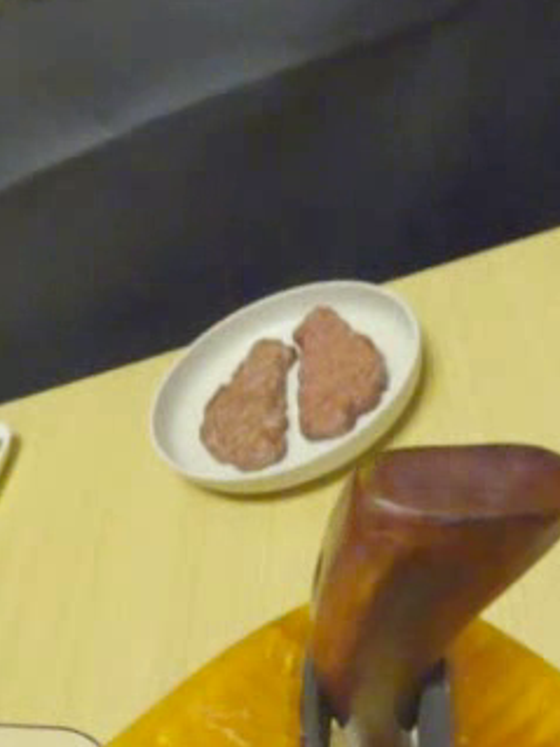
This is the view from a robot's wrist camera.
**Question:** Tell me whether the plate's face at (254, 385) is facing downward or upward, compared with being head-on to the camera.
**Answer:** Upward.

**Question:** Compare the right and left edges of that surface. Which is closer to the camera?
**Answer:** The right edge.

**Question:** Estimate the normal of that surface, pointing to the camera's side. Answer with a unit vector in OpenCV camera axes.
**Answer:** (-0.45, -0.68, -0.57)

